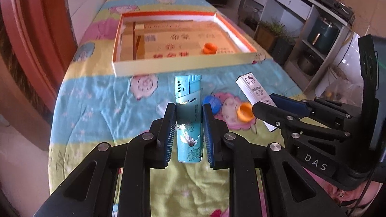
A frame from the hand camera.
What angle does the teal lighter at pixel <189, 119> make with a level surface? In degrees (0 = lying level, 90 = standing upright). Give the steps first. Ends: lower <189, 163>; upper <189, 75>
Axis, upper to lower (right, down, forward): x=0.00, y=1.00, z=0.01
Up: x=0.16, y=-0.55, z=-0.82
Result: 34 degrees
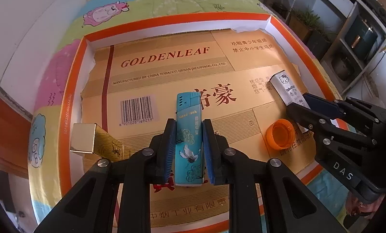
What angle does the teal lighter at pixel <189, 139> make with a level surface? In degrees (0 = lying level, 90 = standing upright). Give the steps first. Ends: upper <189, 91>; lower <188, 186>
Axis, lower to upper (right, down, forward): x=-0.01, y=-0.95, z=0.30
Up: x=0.05, y=-0.39, z=-0.92
Result: 6 degrees
